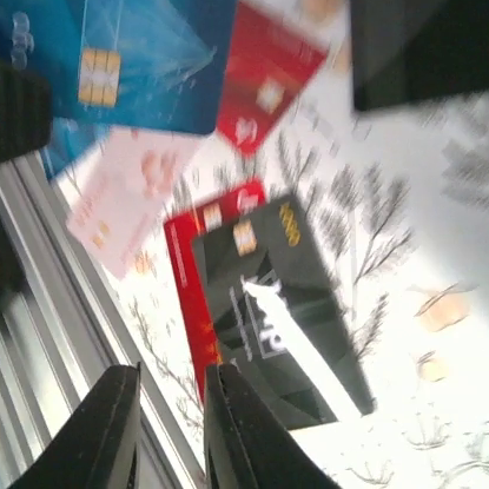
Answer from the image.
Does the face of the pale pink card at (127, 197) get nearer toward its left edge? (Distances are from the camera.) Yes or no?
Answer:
No
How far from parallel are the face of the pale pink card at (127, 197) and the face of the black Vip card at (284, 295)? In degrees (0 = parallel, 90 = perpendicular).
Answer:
0°
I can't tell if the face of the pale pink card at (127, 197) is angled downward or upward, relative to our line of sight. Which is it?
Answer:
Upward
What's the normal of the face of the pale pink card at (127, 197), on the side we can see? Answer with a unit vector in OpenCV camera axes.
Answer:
(-0.50, -0.07, -0.86)
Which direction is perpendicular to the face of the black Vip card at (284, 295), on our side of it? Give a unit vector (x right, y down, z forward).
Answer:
(-0.49, -0.08, -0.87)
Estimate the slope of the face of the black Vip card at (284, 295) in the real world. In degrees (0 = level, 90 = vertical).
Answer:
1°
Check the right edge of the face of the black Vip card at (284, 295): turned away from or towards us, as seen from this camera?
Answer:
Towards us
